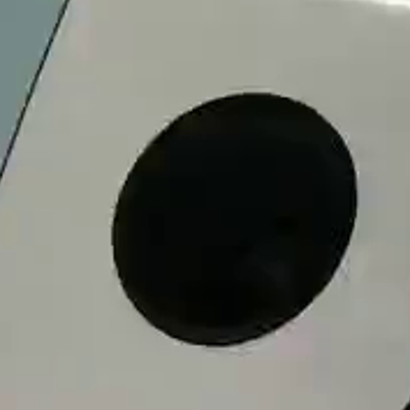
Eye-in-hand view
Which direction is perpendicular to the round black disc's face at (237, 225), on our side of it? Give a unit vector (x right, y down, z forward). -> (-0.59, 0.01, -0.81)
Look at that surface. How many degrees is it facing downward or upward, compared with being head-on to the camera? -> 3° down
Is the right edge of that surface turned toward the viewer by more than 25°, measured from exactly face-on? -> Yes
